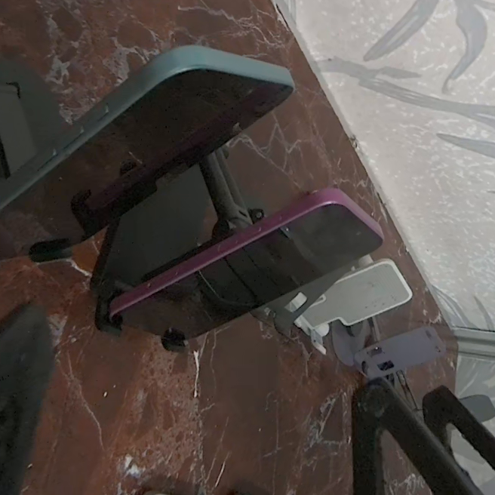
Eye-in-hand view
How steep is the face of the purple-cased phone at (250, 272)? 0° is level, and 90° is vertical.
65 degrees.
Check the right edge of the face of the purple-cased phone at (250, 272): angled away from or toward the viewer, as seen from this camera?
Away.
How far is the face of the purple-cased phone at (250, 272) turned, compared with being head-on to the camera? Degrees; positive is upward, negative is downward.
-66
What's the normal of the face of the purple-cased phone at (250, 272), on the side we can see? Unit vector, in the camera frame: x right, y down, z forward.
(0.15, 0.89, -0.44)
